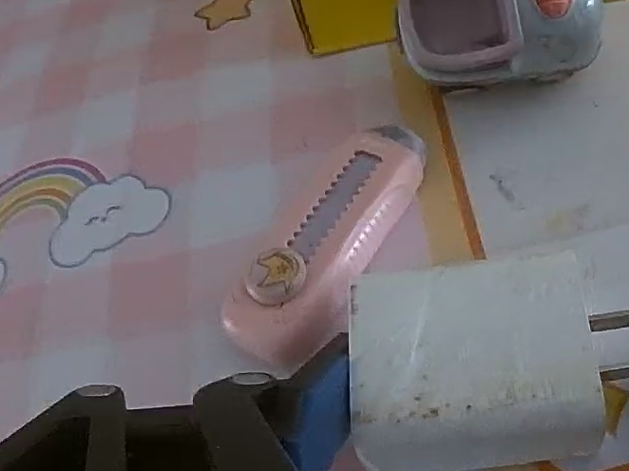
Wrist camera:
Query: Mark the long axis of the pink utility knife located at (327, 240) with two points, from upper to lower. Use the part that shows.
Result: (403, 126) and (254, 356)
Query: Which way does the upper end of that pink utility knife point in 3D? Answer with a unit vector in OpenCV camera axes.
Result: [0.51, -0.76, 0.40]
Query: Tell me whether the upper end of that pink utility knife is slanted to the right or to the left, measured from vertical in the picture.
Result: Right.
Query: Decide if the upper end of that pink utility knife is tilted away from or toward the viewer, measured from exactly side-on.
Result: Away.
